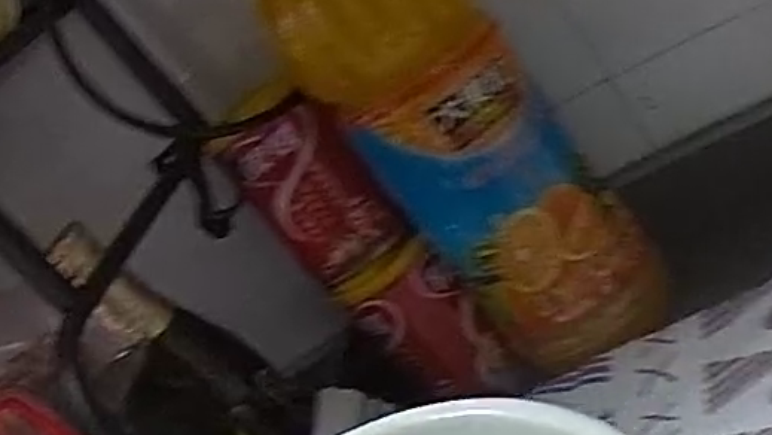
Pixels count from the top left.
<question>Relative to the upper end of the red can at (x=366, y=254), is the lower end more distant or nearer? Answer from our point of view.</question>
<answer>More distant.</answer>
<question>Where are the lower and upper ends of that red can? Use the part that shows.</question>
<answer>(x=486, y=393) and (x=248, y=117)</answer>
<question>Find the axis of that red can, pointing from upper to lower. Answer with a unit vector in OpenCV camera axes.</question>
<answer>[0.64, 0.76, 0.13]</answer>
